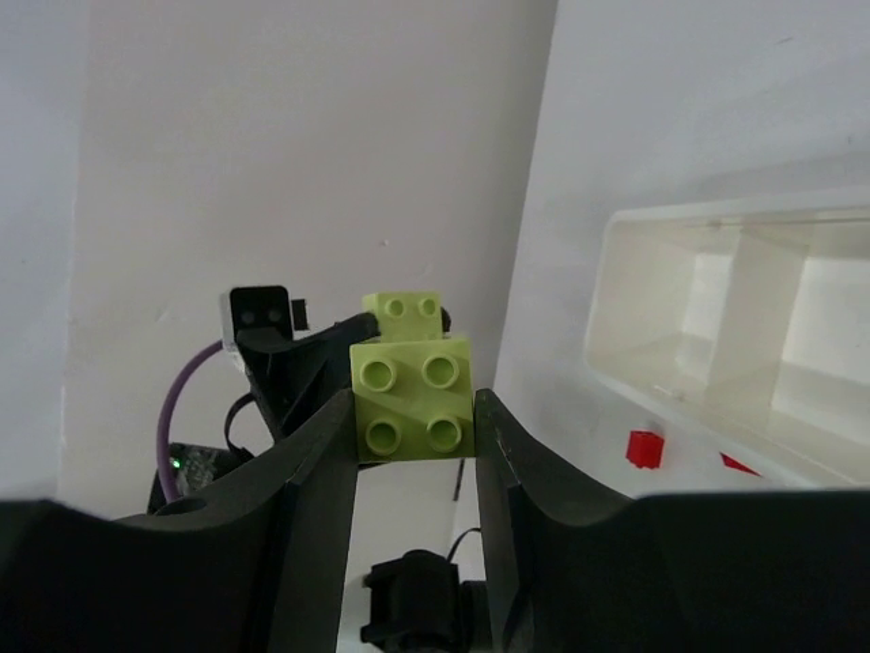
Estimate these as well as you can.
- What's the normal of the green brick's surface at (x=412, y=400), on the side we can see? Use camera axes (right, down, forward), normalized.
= [-0.03, -0.10, -0.99]
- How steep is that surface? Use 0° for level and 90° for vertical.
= 78°
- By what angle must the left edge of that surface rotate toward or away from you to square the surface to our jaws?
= Turn it toward me by 1°
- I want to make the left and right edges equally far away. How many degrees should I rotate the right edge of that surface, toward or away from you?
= Turn it away from me by 4°
